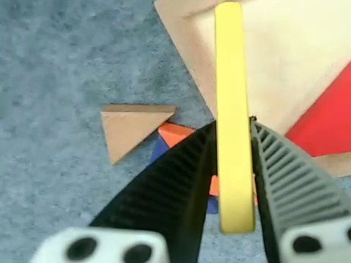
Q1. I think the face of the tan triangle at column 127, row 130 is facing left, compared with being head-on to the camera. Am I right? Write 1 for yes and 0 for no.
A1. 1

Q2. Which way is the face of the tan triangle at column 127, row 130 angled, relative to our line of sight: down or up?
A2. Down

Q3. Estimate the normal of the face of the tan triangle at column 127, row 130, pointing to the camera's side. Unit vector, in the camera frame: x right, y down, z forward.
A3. x=-0.17, y=0.60, z=-0.78

